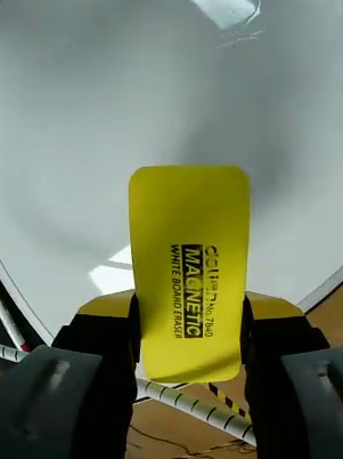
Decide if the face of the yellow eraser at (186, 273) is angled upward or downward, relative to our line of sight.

downward

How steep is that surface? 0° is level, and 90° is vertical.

3 degrees

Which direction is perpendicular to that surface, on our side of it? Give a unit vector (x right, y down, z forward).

(-0.07, 0.14, -0.99)

